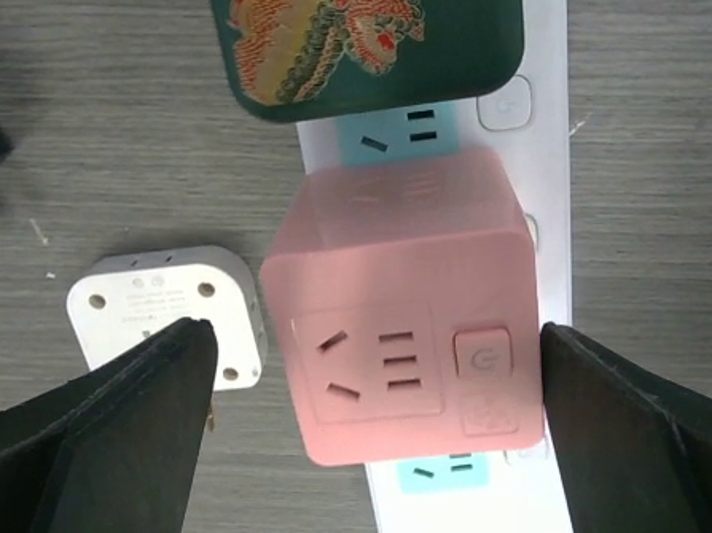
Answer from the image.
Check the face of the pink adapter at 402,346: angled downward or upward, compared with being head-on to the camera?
down
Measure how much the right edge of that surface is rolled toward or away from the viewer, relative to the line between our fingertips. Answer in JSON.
{"direction": "toward", "degrees": 2}
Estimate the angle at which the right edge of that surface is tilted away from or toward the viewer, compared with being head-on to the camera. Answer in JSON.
{"direction": "toward", "degrees": 1}
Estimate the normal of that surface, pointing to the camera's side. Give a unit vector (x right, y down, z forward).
[-0.08, 0.42, -0.90]
